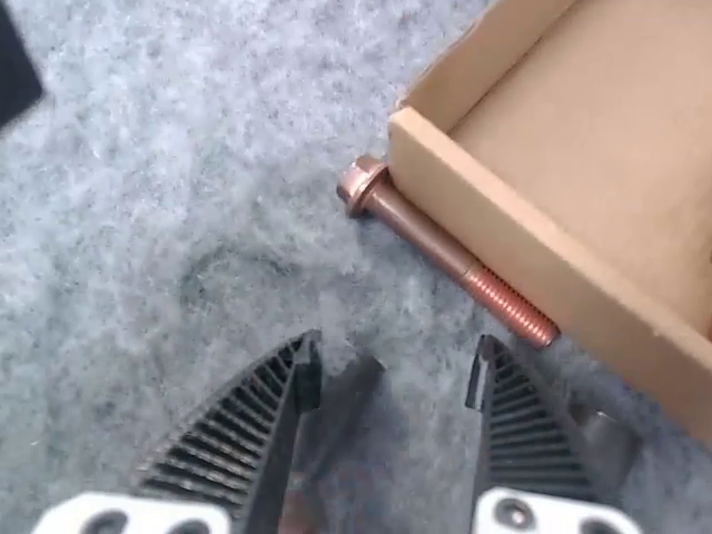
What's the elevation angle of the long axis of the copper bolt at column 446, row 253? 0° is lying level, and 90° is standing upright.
6 degrees

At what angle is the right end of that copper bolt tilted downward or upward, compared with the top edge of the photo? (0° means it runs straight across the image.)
40 degrees down

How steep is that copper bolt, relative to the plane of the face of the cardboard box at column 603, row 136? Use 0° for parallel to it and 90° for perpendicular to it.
4 degrees

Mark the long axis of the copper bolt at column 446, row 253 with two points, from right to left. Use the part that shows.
column 552, row 341 and column 346, row 170

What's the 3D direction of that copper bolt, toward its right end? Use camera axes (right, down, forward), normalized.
[0.74, 0.65, -0.18]

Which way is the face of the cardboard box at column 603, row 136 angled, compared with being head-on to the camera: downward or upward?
up

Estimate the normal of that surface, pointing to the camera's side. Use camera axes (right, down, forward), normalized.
[-0.04, -0.34, -0.94]

